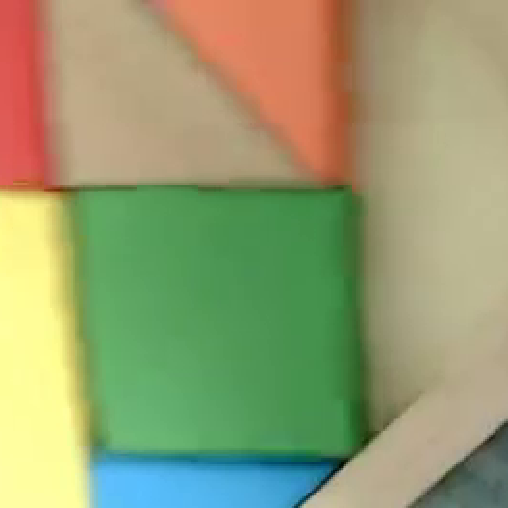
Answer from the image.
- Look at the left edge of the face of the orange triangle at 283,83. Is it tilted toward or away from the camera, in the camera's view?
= away
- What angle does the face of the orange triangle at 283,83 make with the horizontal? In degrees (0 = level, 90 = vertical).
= 5°
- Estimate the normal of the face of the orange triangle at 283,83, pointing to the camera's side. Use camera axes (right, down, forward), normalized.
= (-0.36, 0.21, -0.91)
